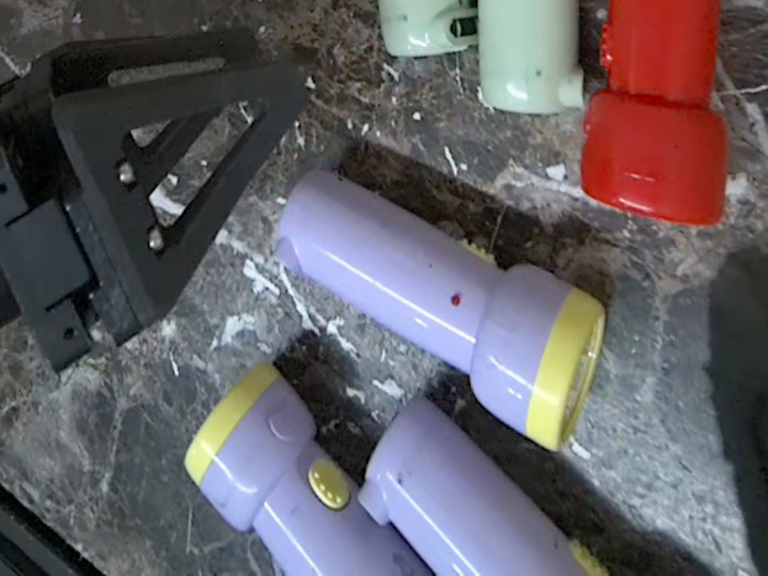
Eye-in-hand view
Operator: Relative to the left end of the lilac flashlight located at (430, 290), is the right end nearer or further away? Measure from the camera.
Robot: Nearer
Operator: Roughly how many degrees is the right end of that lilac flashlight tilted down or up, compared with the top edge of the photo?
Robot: Down by 31 degrees
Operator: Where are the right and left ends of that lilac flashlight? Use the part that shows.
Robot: (591, 386) and (285, 205)
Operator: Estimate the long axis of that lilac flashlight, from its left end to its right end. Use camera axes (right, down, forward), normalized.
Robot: x=0.83, y=0.41, z=-0.38
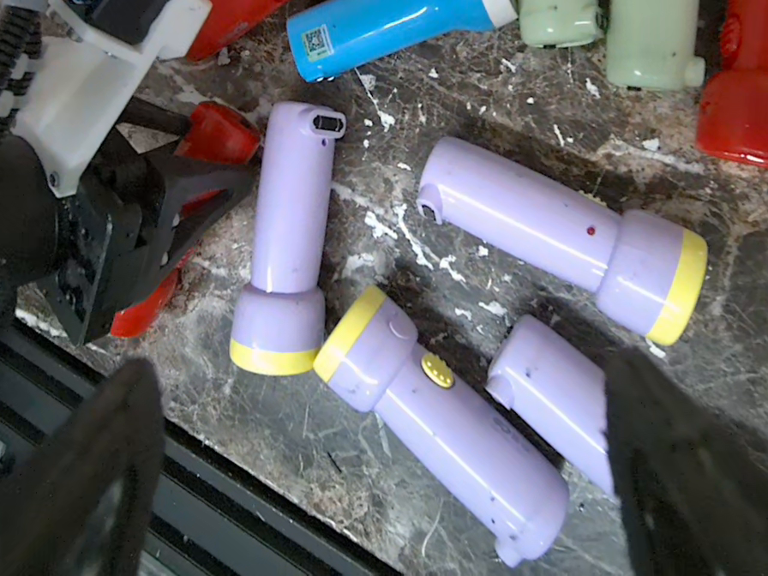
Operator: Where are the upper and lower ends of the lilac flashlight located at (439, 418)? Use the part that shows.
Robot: (343, 316) and (554, 539)
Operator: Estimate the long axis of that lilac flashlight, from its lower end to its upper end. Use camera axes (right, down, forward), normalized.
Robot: x=-0.75, y=-0.66, z=-0.02
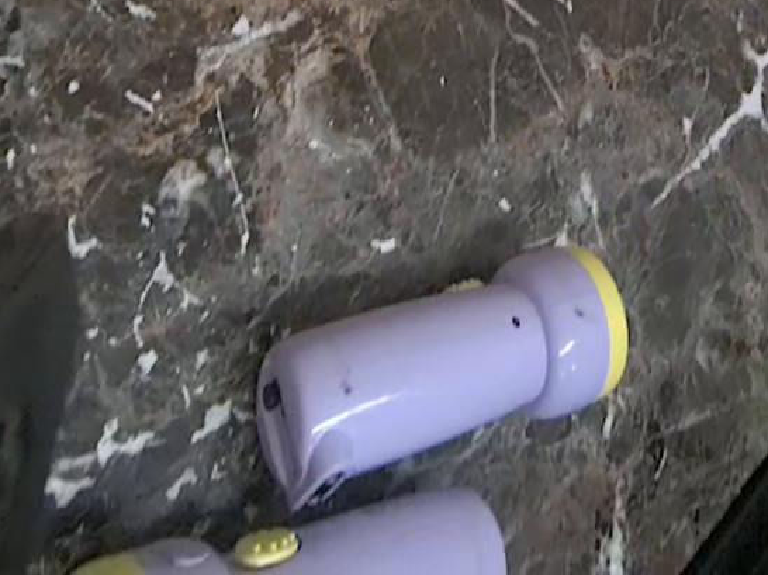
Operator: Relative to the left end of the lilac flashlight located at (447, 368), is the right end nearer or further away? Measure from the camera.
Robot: Further away
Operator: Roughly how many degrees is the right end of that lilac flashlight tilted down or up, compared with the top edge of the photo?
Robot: Up by 19 degrees
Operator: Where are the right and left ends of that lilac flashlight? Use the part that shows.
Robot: (623, 306) and (259, 434)
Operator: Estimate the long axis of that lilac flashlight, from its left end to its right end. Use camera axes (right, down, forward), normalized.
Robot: x=0.85, y=-0.17, z=0.51
